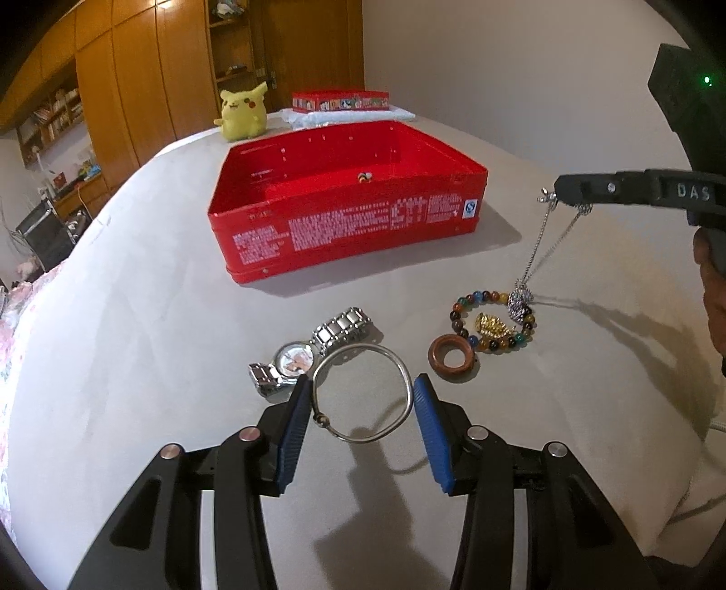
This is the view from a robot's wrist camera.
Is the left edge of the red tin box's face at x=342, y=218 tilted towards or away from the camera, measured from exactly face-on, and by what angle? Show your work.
Normal (right, down, forward): [0.32, 0.67, -0.67]
Result: Towards by 17 degrees.

